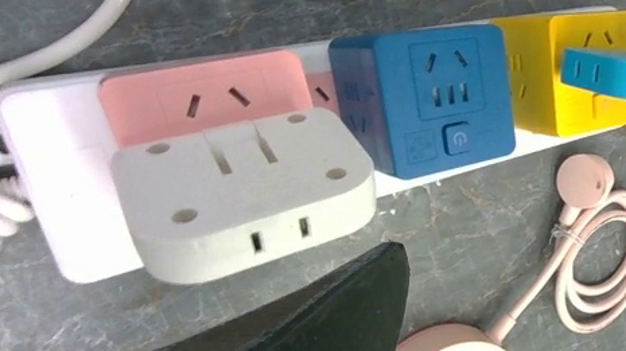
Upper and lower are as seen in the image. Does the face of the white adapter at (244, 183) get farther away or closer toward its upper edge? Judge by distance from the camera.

Farther away

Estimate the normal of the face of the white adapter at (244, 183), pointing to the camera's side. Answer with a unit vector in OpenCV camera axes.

(-0.16, -0.79, -0.59)

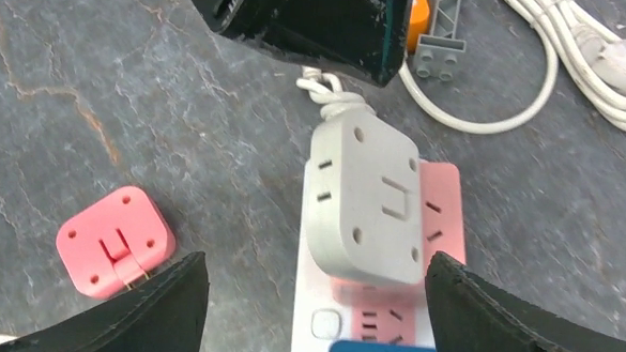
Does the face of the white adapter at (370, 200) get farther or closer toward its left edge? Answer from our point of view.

Closer

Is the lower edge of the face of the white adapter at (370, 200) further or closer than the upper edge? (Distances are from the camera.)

Closer

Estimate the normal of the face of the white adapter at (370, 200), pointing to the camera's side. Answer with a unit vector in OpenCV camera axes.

(0.69, -0.26, -0.68)

